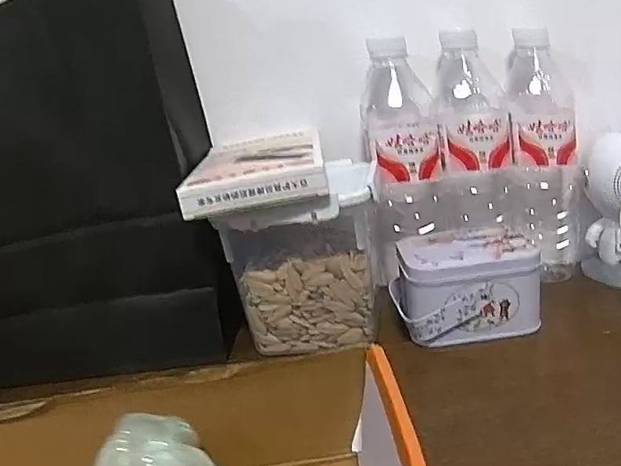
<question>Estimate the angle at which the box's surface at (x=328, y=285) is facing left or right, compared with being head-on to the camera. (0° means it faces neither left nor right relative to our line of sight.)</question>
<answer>Left by 7 degrees</answer>
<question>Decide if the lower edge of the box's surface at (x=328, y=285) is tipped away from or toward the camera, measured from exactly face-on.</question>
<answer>Away</answer>
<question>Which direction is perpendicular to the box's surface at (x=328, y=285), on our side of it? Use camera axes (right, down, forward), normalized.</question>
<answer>x=-0.14, y=0.29, z=-0.95</answer>
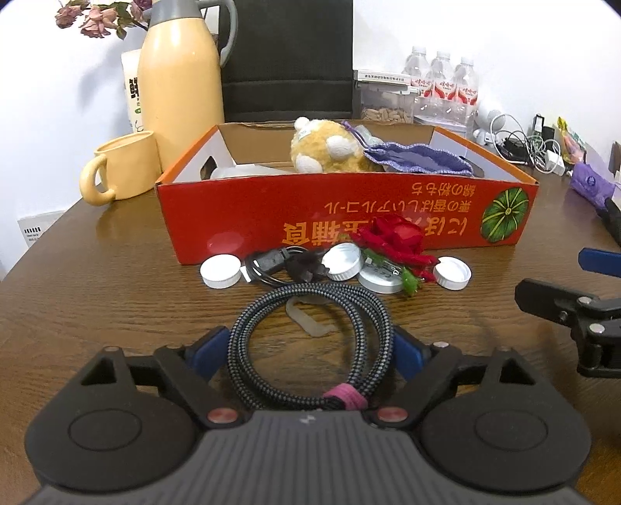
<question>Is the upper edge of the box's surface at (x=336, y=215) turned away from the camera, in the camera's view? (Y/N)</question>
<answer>N</answer>
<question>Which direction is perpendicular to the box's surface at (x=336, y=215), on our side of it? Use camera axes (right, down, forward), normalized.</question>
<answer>x=0.11, y=0.62, z=-0.78</answer>
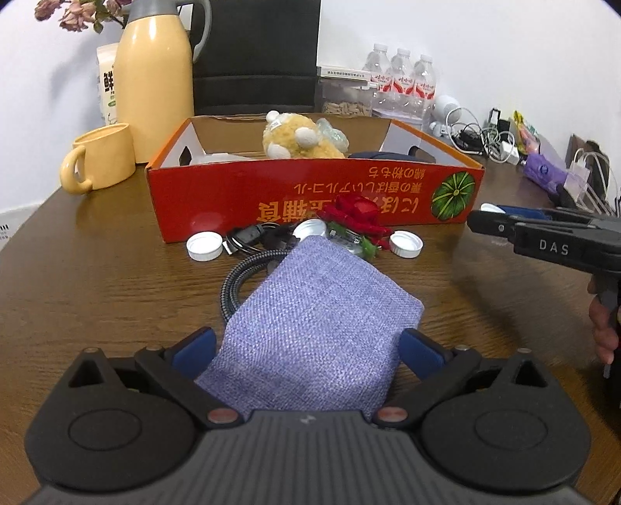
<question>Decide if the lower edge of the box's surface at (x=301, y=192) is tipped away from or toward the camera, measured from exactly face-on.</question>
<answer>Away</answer>
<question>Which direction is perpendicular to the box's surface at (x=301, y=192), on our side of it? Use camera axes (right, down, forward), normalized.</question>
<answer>x=0.23, y=0.63, z=-0.74</answer>
